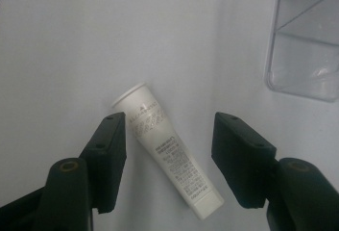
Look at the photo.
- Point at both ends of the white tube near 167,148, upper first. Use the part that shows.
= 126,92 and 212,212
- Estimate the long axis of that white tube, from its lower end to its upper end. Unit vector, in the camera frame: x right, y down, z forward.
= [-0.57, -0.81, -0.13]
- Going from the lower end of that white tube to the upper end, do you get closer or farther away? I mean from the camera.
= Closer
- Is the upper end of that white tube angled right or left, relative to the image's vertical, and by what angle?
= 36° left
